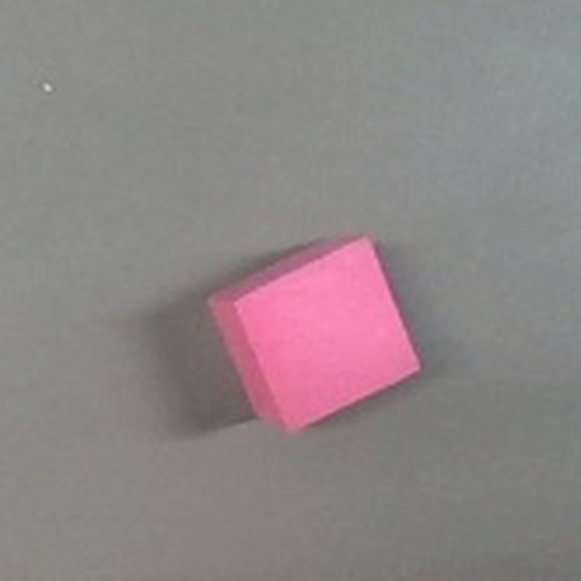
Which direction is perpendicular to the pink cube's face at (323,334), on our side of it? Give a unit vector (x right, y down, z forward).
[0.19, 0.02, -0.98]
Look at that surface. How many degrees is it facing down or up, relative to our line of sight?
3° down
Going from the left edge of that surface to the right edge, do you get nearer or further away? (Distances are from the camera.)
further away
